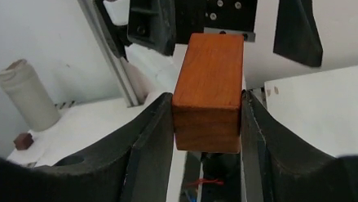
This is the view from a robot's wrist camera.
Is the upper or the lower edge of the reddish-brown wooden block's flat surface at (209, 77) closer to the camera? The lower edge
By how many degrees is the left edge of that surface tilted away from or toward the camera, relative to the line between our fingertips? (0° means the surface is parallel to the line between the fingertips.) 2 deg away from the camera
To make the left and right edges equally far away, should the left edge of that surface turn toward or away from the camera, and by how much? Turn it 7 deg toward the camera
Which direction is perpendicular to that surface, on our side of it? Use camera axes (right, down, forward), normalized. x=-0.13, y=-0.76, z=-0.64
